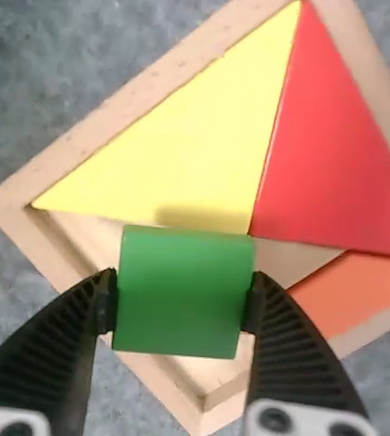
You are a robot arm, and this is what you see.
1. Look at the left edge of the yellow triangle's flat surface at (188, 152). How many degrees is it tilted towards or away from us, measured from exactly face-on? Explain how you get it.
Normal (right, down, forward): [0.12, 0.30, -0.95]
Result: Towards us by 6 deg
